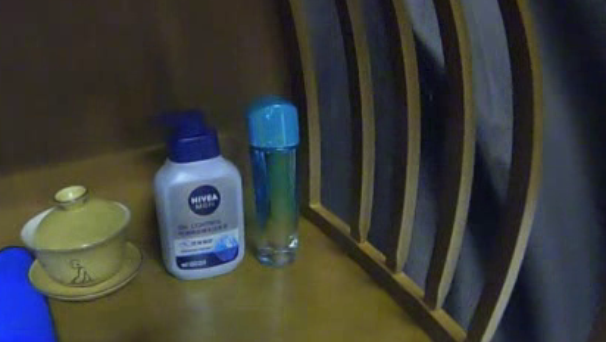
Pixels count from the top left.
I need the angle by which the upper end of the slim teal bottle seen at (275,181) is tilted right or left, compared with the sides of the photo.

1° right

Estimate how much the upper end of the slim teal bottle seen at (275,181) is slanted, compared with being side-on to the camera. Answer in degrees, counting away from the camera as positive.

-28

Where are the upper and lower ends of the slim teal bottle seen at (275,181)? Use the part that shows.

(272,97) and (271,265)

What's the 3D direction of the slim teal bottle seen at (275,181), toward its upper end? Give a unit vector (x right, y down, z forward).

x=0.06, y=-0.90, z=-0.42

